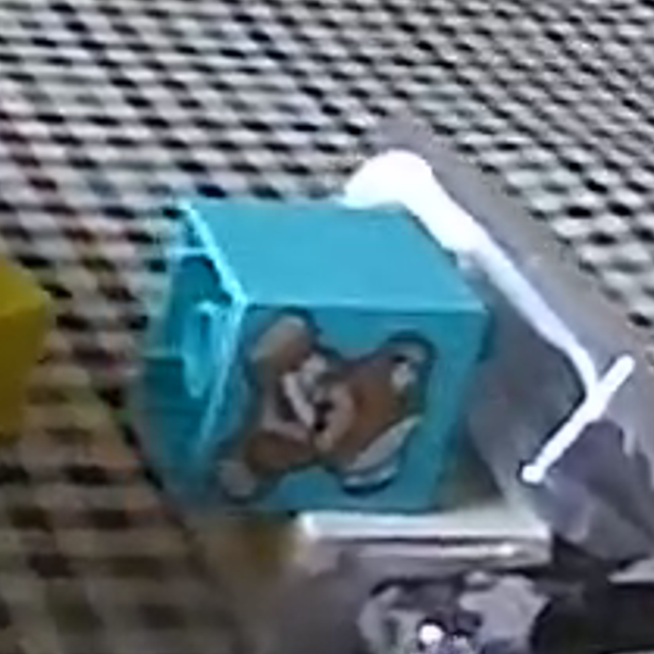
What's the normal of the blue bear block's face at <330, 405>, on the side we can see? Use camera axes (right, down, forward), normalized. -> [0.32, 0.47, -0.83]
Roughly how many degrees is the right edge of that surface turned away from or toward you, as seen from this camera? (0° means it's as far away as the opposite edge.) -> Away from me by 21 degrees.
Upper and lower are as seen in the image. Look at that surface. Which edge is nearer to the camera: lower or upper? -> The upper edge.
